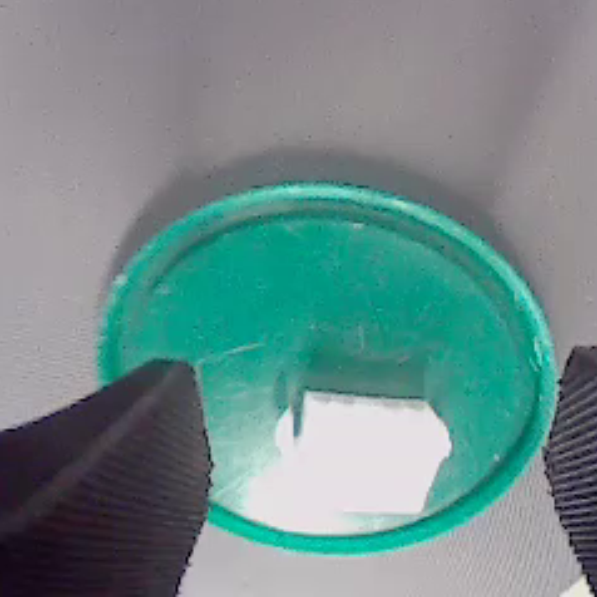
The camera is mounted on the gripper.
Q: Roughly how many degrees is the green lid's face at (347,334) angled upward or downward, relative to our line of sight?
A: 17° down
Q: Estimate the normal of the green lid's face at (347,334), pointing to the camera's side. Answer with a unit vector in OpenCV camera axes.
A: [0.00, 0.25, -0.97]
